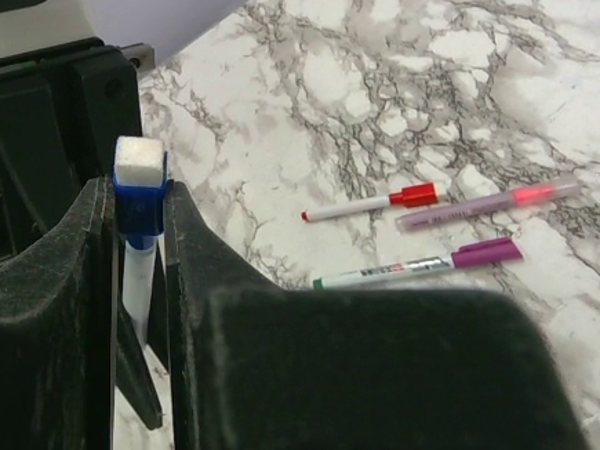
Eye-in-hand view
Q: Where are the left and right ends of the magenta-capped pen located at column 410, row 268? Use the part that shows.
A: column 313, row 286 and column 519, row 248
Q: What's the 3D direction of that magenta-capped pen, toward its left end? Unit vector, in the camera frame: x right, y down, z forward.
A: [-0.93, 0.24, 0.26]
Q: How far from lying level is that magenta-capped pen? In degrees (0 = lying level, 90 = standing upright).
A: 1 degree
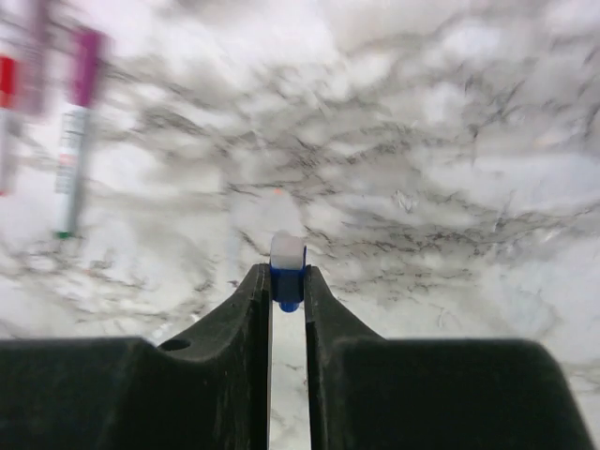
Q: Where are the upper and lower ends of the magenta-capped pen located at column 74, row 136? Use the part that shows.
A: column 90, row 29 and column 60, row 237
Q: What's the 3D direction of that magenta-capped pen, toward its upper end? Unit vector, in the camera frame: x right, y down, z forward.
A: [0.43, -0.76, -0.49]
